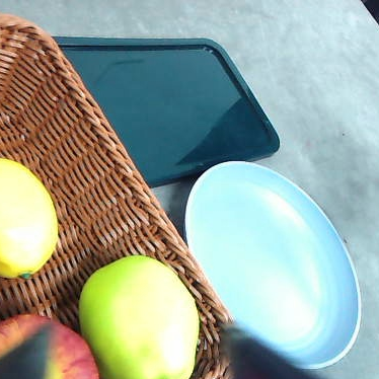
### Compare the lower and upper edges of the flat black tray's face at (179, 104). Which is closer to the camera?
the lower edge

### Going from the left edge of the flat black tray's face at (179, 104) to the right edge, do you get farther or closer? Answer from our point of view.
farther

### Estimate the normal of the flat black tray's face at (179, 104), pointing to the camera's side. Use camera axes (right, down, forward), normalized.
[0.55, -0.52, -0.66]

